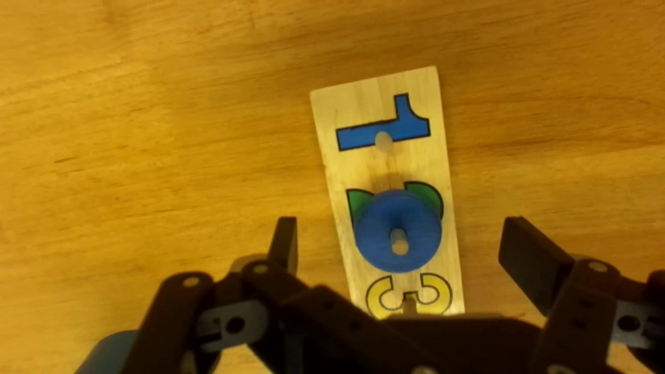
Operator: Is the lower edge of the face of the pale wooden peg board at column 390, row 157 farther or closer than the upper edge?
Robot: farther
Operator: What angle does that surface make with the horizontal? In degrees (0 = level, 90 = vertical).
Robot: 1°
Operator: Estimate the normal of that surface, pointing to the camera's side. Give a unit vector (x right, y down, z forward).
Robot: x=-0.10, y=0.26, z=-0.96
